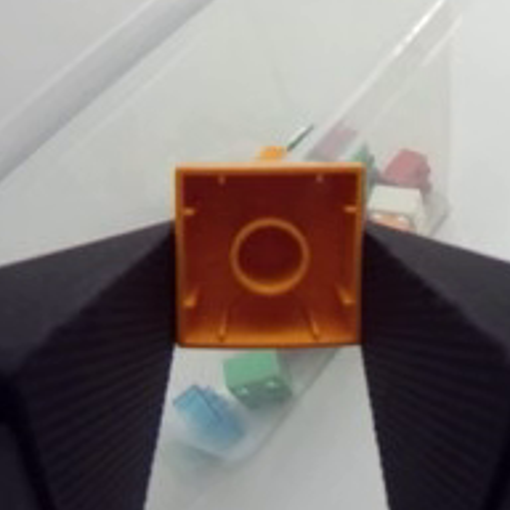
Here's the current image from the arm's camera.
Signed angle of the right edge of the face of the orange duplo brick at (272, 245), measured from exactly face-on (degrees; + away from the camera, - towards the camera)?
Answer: 3
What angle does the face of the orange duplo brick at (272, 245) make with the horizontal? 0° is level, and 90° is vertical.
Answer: 53°
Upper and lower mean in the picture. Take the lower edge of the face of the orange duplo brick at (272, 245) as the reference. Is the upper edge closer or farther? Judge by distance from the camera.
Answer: closer
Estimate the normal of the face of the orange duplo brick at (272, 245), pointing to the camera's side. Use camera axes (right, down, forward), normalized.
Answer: (0.02, 0.23, -0.97)
